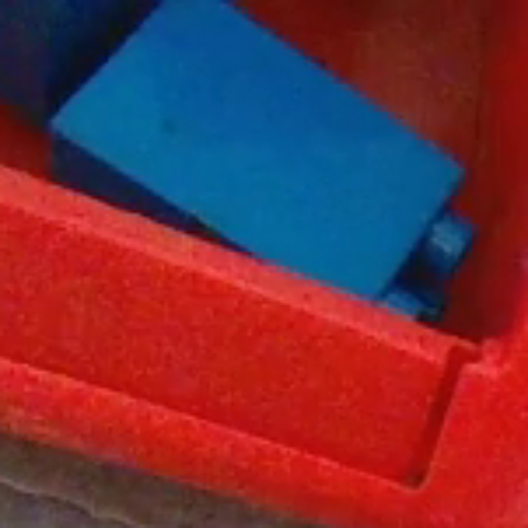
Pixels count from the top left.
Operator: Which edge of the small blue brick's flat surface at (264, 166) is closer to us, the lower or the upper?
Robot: Lower.
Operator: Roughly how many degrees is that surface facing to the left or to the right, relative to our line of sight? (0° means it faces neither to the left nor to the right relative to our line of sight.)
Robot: 12 degrees right.
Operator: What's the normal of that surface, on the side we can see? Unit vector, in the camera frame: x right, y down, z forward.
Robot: (0.16, -0.55, -0.82)
